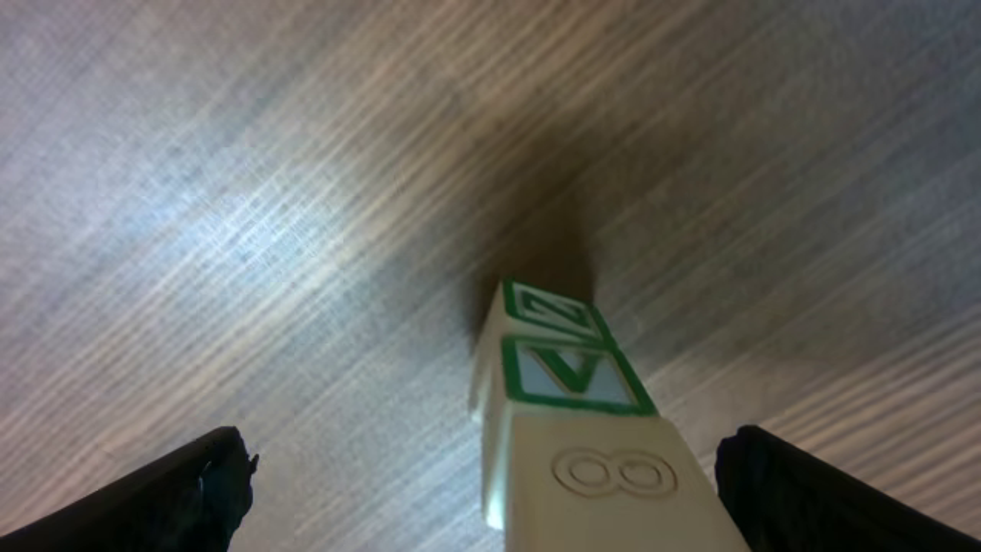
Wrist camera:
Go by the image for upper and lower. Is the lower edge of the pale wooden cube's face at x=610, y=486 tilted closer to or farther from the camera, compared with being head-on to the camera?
closer

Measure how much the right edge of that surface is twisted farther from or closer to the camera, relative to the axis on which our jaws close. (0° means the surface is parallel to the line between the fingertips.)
farther by 3°

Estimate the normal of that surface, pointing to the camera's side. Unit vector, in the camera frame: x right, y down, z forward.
x=0.06, y=-0.94, z=-0.35

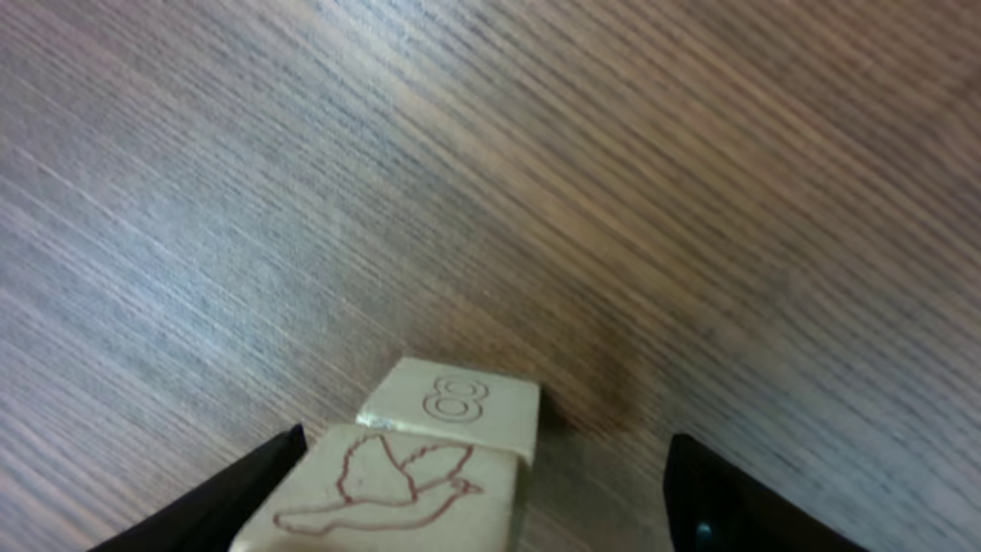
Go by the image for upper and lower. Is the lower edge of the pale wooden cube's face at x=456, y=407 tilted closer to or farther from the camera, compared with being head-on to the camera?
closer

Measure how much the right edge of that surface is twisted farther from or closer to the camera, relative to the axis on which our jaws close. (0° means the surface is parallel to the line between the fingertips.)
farther by 9°

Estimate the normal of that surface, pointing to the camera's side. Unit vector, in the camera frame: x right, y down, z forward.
x=0.17, y=-0.95, z=-0.28

